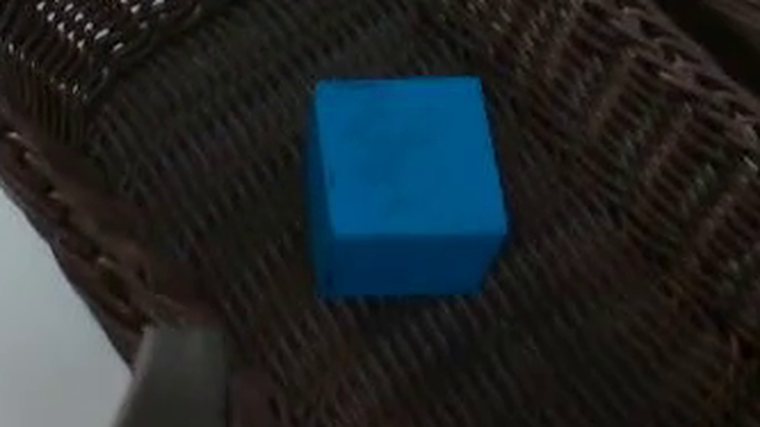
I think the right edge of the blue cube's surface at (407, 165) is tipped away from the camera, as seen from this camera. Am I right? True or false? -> true
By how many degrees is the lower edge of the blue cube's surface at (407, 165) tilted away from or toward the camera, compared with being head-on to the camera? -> toward by 26 degrees
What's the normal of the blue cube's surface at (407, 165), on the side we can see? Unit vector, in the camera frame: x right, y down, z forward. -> [0.13, -0.40, -0.91]
